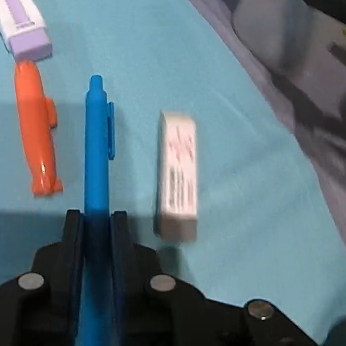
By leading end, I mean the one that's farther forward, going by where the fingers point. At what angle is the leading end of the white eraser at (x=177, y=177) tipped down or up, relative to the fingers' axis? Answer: up by 48°
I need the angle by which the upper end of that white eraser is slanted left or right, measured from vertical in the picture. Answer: right by 2°
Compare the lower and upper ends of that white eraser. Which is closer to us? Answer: lower
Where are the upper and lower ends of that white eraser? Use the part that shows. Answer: (x=178, y=111) and (x=173, y=242)
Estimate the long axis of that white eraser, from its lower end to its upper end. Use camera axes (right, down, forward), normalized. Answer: (0.04, -0.93, 0.37)
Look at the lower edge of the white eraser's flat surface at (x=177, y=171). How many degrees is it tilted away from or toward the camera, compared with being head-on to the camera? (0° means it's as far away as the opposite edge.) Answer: toward by 22°
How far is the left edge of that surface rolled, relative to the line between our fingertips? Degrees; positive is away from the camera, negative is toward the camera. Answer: -6
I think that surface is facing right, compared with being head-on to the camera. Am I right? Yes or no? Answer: yes
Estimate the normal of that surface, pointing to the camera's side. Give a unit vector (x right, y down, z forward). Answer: (0.31, -0.35, -0.88)
